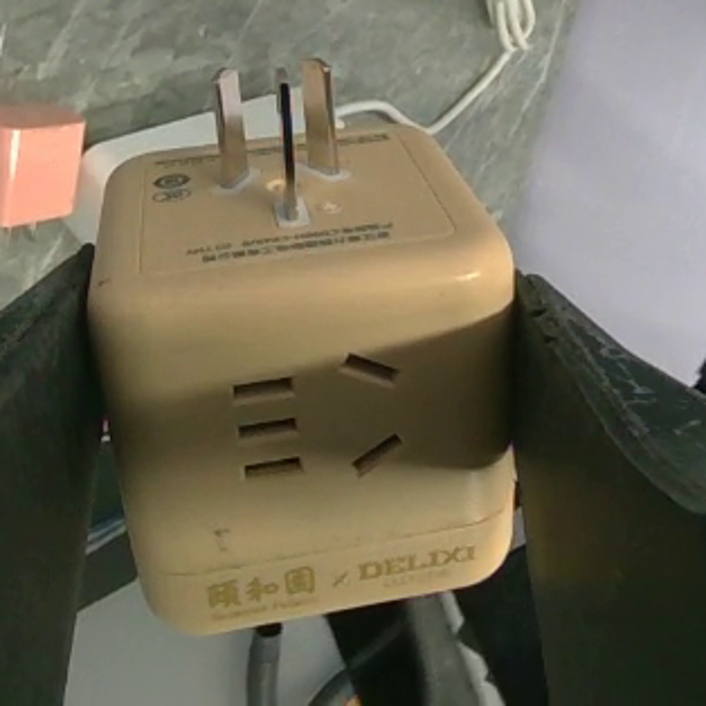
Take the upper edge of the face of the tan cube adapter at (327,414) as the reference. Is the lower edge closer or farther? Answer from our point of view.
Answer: farther
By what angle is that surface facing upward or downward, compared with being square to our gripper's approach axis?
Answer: 29° upward
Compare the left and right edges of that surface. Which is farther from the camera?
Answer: the right edge
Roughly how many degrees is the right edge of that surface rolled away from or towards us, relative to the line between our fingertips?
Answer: 9° away from us
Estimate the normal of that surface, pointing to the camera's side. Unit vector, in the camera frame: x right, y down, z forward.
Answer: (0.15, 0.53, -0.84)
